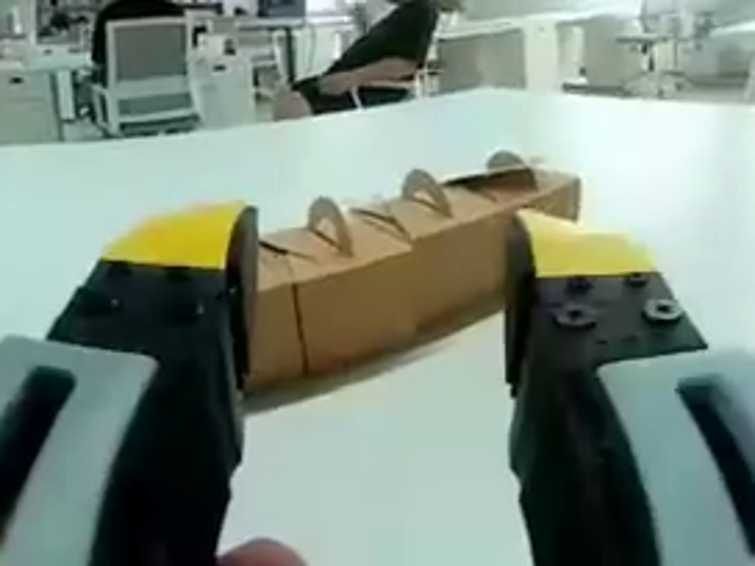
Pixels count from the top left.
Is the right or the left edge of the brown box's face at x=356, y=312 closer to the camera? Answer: The left edge.
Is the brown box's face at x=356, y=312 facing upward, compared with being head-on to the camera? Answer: No.
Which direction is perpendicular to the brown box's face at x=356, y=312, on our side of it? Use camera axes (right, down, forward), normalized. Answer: [0.54, 0.37, -0.76]
